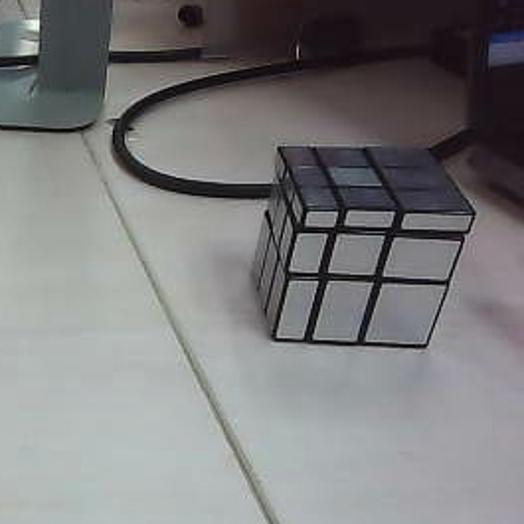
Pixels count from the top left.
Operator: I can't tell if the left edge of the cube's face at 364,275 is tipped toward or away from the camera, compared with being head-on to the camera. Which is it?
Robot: Toward
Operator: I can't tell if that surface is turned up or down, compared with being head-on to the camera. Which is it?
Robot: Down
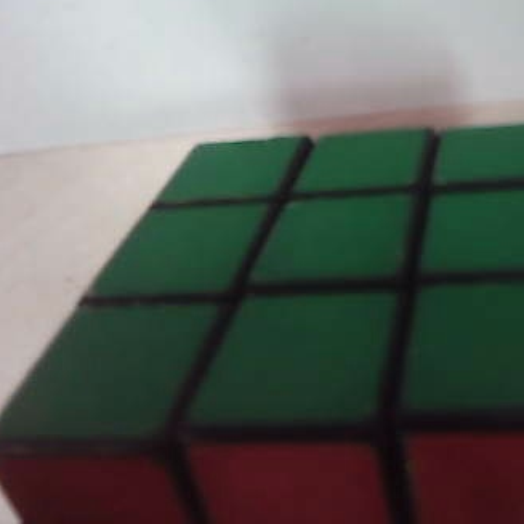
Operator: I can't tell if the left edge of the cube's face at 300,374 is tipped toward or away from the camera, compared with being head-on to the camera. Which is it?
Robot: Away
